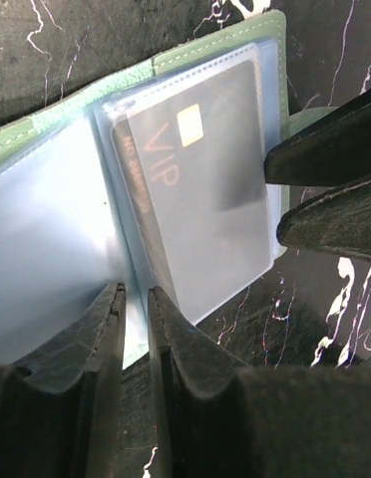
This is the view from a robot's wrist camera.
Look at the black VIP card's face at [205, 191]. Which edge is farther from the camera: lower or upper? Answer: lower
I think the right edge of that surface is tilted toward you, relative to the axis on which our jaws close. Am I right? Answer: no
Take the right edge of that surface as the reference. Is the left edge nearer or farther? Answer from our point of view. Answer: nearer
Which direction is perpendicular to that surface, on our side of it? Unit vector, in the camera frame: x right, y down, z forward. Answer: (0.66, 0.34, -0.67)
